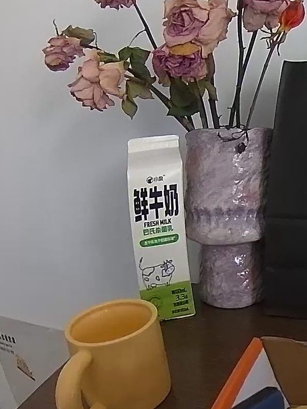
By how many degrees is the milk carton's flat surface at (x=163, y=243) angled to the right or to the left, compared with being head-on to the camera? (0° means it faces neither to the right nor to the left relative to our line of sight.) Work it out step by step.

Normal (right, down, forward): [0.06, 0.10, -0.99]
Result: 5° right

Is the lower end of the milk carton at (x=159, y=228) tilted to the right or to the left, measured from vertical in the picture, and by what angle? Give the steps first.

Ends: lower (x=172, y=320); upper (x=156, y=136)
Result: 5° right

